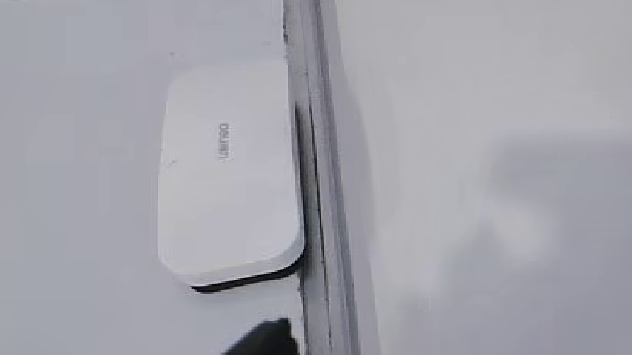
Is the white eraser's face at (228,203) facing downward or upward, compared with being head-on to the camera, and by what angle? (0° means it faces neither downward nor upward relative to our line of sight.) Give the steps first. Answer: Normal (right, down, forward): x=-0.23, y=-0.57, z=-0.79
Result: 35 deg up
